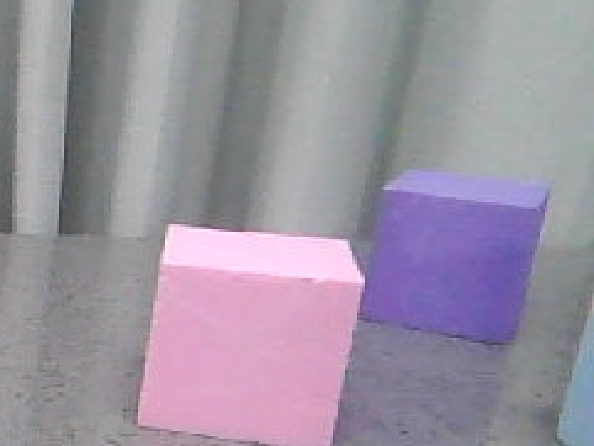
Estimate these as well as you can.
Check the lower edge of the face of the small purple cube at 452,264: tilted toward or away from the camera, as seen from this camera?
Away.

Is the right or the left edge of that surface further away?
Left.

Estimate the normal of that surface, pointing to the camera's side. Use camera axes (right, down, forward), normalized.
x=-0.26, y=0.17, z=-0.95

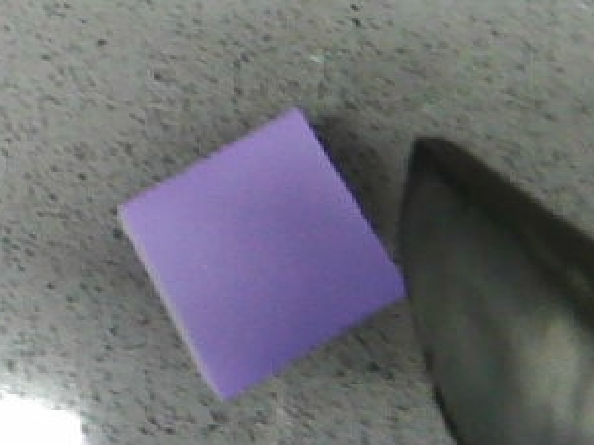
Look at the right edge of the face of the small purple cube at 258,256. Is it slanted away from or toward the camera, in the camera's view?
Away.

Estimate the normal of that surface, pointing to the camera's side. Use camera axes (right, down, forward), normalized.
x=0.18, y=-0.05, z=-0.98

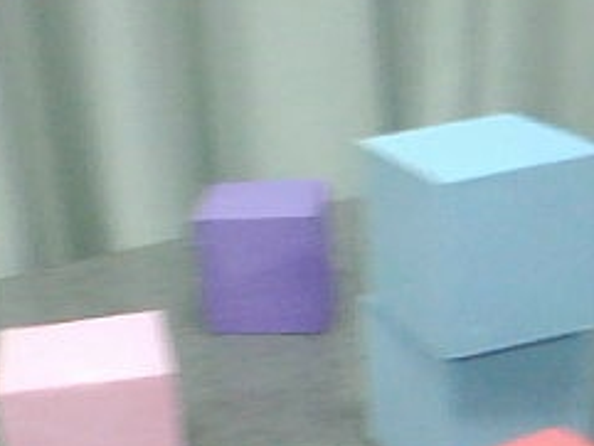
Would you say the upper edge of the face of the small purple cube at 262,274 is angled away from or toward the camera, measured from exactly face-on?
Toward.

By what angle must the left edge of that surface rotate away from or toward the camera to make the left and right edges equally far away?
Turn it toward the camera by 11°.

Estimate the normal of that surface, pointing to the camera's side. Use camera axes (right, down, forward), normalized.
x=-0.15, y=0.34, z=-0.93

